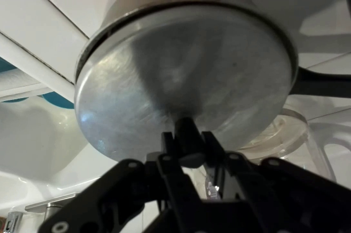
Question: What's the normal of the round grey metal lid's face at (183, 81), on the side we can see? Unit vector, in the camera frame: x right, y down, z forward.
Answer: [0.11, 0.71, -0.69]

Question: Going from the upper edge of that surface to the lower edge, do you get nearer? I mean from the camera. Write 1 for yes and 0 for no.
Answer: 0

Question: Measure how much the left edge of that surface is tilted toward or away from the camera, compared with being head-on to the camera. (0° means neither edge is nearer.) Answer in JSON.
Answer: {"direction": "toward", "degrees": 10}

